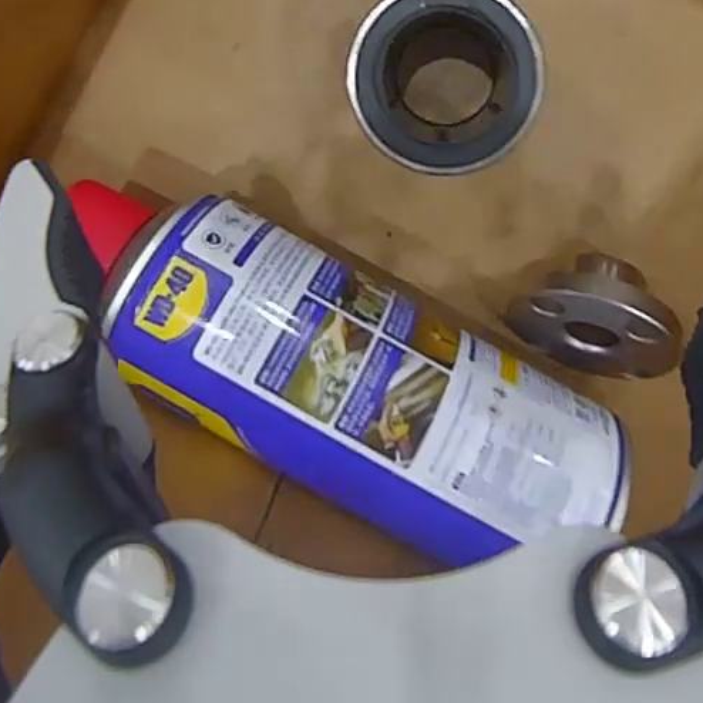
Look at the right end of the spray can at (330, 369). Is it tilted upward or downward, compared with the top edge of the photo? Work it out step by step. Ends: right (614, 541); left (60, 201)
Result: down
